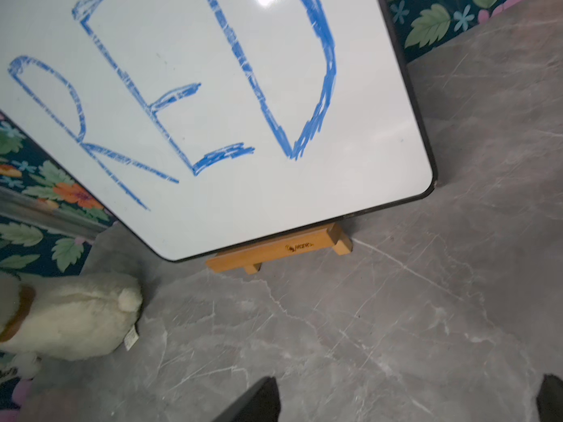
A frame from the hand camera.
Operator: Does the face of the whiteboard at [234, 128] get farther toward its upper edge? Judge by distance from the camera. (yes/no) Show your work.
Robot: Normal (right, down, forward): [-0.40, 0.61, -0.68]
Result: no
